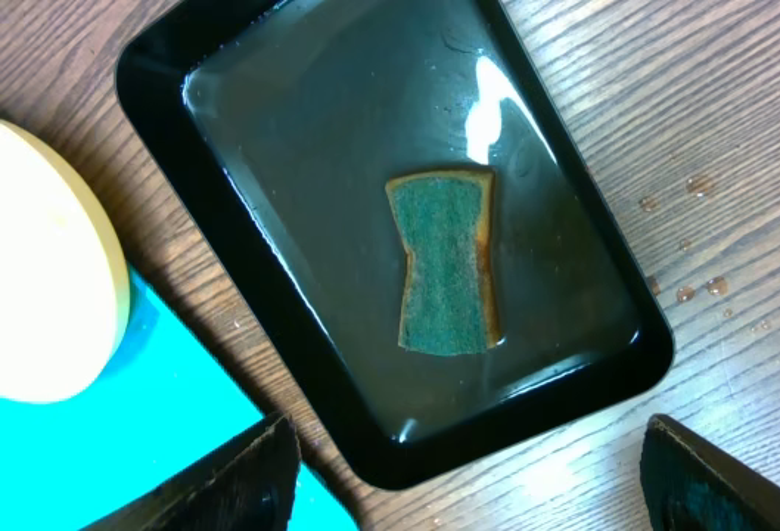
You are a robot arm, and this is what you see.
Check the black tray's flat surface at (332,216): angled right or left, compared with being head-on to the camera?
Left.
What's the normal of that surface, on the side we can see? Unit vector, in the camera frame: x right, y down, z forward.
x=-0.29, y=0.22, z=-0.93
